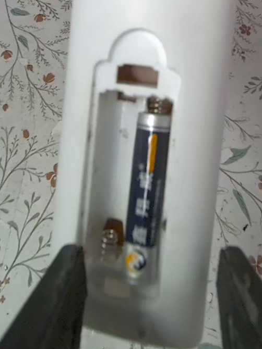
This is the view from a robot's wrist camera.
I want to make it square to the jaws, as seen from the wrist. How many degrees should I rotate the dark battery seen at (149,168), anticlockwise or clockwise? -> Turn it anticlockwise by 9°
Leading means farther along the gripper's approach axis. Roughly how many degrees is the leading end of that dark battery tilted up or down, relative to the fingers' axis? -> Up by 62°
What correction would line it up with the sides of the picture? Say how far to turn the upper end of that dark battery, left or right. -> Turn it left by 7°
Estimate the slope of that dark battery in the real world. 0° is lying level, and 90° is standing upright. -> 33°
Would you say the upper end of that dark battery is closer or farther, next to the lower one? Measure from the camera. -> Closer
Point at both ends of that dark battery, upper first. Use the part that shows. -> (158,97) and (139,246)
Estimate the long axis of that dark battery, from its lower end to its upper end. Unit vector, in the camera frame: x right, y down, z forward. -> (0.13, -0.96, -0.26)
